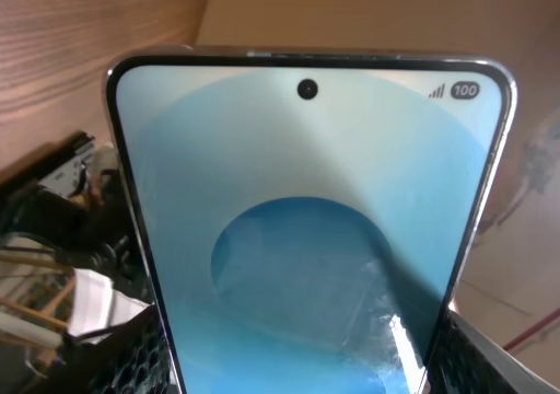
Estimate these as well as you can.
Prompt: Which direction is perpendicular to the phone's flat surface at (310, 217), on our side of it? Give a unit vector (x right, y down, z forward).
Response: [-0.05, 0.44, -0.90]

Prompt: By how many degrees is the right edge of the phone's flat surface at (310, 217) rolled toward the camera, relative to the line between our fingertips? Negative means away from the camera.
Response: 0

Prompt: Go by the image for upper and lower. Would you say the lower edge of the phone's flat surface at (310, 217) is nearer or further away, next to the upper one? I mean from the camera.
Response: further away

